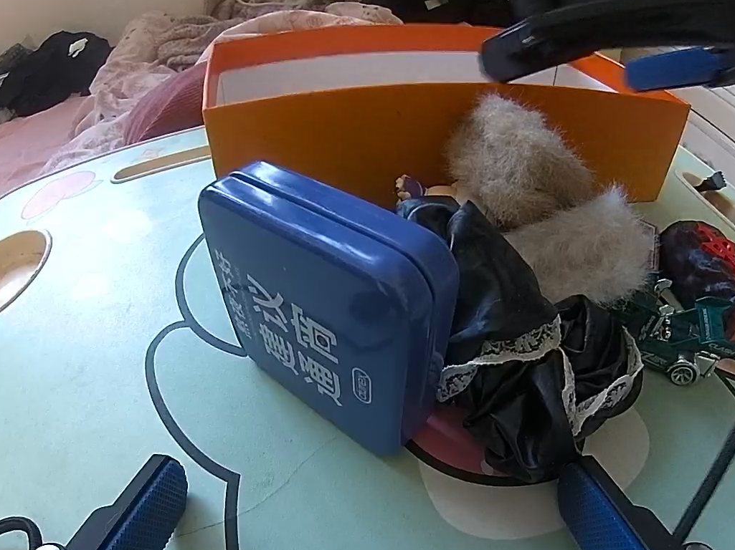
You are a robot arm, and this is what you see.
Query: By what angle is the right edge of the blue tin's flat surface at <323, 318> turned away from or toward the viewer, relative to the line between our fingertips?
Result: toward the viewer by 38 deg
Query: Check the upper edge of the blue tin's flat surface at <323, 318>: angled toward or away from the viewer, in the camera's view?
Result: toward the viewer
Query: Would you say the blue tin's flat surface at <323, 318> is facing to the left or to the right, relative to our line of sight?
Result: to the left
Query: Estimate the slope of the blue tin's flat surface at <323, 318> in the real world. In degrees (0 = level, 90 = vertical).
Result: 87 deg
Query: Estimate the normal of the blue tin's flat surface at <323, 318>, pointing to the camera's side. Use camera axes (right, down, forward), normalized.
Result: [-0.61, 0.48, -0.62]
